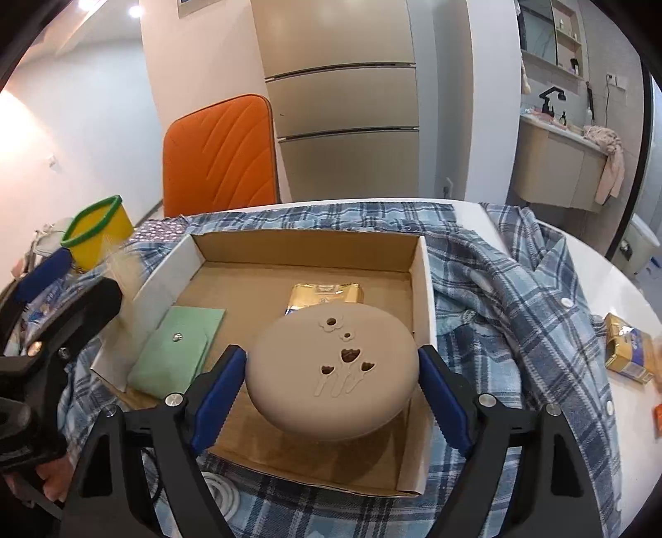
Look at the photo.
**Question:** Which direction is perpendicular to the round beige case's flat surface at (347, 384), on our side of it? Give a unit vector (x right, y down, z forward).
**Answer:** x=-0.10, y=-0.87, z=-0.48

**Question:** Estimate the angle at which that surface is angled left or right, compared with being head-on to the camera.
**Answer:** 4° left

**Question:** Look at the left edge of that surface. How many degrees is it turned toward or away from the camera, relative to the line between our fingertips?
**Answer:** 6° away

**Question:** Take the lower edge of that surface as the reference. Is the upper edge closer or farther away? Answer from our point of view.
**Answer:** Farther away

